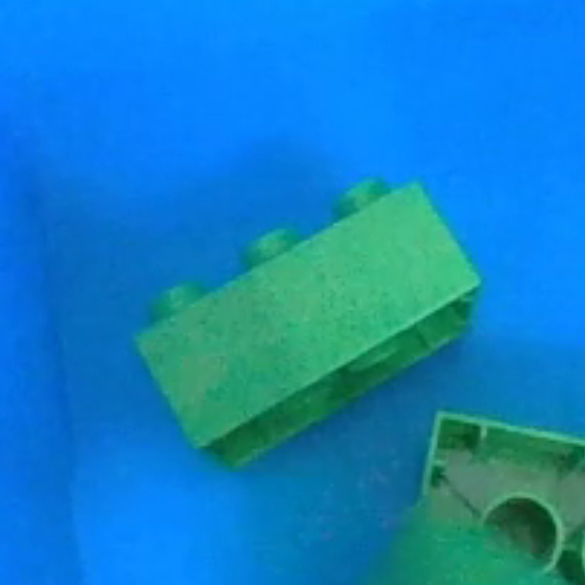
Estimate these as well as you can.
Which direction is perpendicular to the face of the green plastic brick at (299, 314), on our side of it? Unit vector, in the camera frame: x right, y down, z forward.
[-0.12, -0.25, -0.96]

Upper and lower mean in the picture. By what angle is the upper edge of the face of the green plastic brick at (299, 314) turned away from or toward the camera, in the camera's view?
Away by 13 degrees

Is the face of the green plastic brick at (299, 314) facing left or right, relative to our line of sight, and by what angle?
Left by 7 degrees

